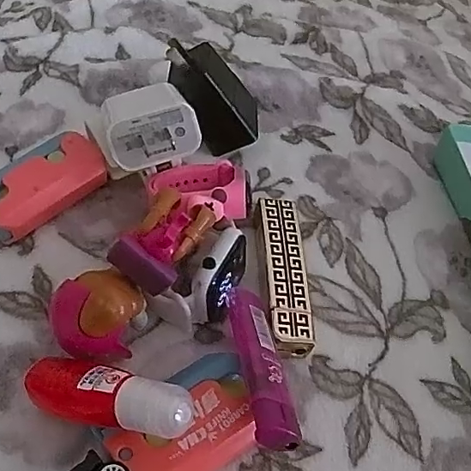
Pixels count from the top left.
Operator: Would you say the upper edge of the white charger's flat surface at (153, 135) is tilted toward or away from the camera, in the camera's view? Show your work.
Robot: Normal (right, down, forward): x=0.25, y=0.46, z=-0.85
Result: Toward
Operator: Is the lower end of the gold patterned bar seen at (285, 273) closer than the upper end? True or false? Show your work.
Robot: Ends: lower (294, 356); upper (272, 191)
Axis, upper to lower (right, down, forward): x=0.07, y=0.80, z=-0.59
Result: True
